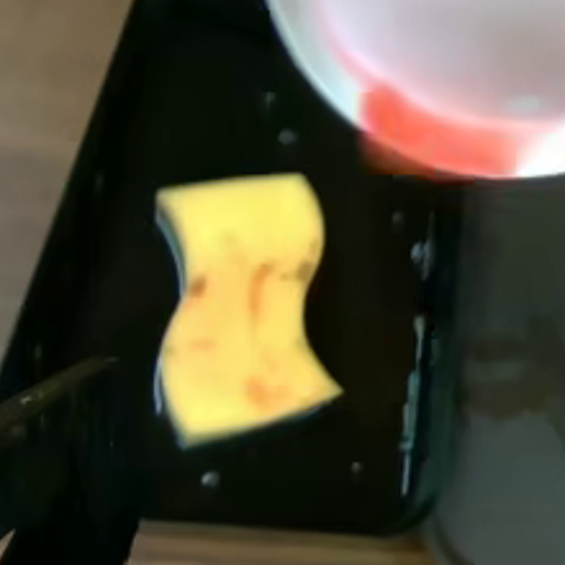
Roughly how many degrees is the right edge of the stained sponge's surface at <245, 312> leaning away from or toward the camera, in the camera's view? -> 6° away from the camera
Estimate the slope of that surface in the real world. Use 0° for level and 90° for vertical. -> 2°
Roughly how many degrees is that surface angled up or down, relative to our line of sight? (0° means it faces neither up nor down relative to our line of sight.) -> 14° up
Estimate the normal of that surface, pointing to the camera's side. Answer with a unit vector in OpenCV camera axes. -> x=0.14, y=-0.27, z=-0.95
